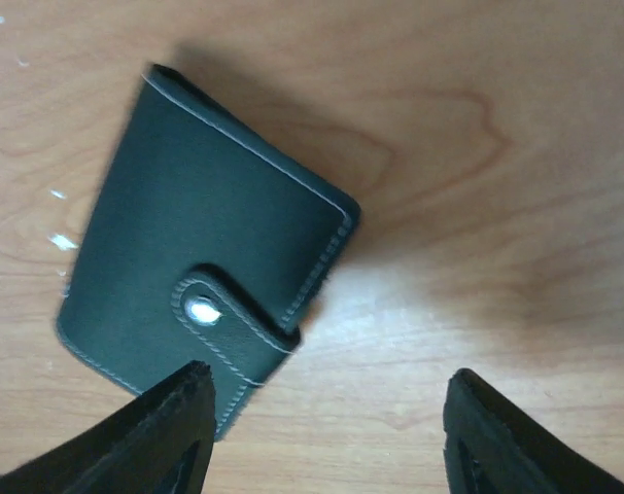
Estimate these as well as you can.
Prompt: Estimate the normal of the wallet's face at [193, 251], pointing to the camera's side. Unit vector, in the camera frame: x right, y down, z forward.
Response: x=-0.31, y=0.28, z=-0.91

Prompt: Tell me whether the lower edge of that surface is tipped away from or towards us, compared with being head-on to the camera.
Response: Away.

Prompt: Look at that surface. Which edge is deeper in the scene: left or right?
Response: Left.

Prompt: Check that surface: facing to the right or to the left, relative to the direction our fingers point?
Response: Left.

